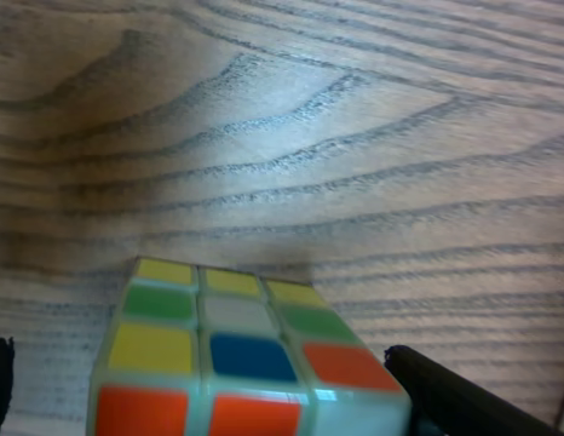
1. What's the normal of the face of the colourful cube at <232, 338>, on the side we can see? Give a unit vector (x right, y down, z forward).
(0.20, -0.96, -0.19)
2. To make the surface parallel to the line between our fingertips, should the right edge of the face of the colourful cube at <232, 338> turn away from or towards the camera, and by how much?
Turn it towards the camera by 8 deg
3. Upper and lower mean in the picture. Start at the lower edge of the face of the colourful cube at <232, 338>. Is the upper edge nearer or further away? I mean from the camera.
Further away
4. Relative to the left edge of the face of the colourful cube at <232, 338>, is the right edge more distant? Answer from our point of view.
Yes
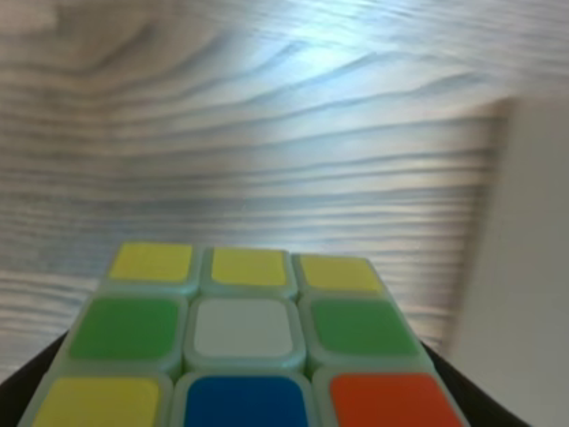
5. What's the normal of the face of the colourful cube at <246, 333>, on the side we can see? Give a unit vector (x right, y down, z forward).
(0.10, -0.87, -0.48)
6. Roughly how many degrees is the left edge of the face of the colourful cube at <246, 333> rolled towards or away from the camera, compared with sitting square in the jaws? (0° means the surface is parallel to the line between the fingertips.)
Towards by 3 deg
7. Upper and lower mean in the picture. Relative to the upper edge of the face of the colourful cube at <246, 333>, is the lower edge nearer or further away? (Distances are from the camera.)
Nearer
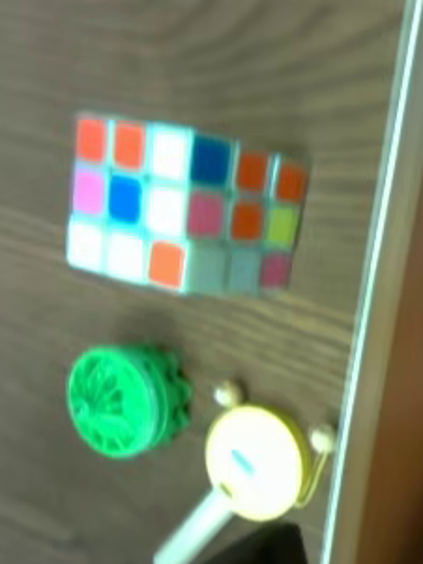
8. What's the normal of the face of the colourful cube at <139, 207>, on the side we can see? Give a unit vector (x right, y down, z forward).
(-0.70, 0.04, -0.71)
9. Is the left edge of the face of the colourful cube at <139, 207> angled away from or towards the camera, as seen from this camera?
Away
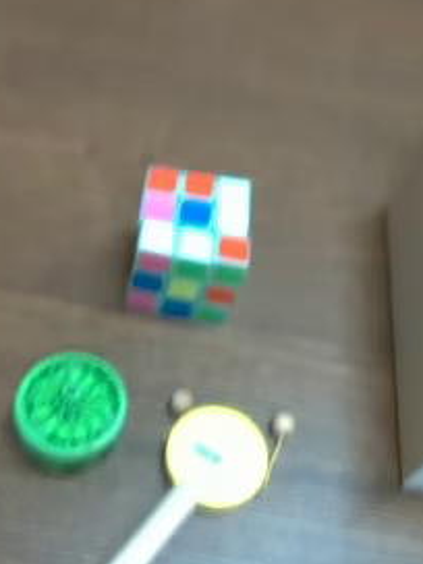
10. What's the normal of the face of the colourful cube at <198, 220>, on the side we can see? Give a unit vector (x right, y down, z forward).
(0.15, -0.54, -0.83)
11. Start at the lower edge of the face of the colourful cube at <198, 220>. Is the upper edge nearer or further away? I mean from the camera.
Further away
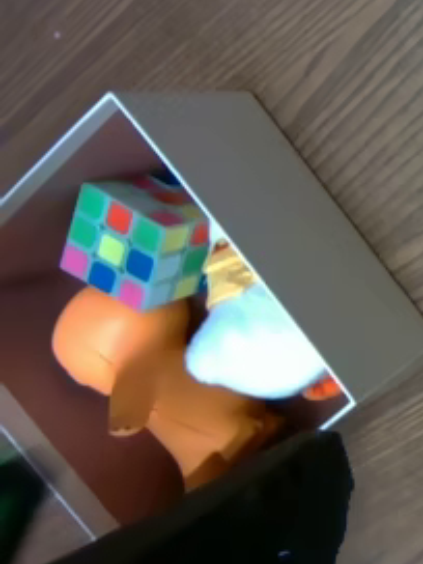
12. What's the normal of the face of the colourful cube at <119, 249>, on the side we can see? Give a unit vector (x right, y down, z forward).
(-0.65, 0.23, -0.72)
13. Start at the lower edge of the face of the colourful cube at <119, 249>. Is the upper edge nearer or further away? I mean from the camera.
Nearer
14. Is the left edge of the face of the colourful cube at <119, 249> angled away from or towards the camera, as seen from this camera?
Away
